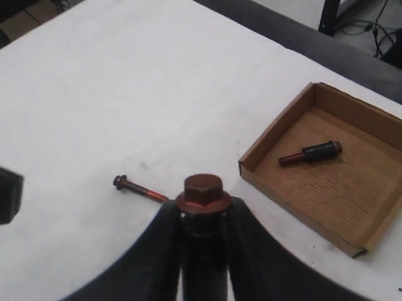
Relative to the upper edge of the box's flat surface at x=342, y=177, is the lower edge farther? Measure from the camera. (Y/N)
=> N
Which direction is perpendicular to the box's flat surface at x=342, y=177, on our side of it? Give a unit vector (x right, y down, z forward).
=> [-0.13, -0.49, -0.86]
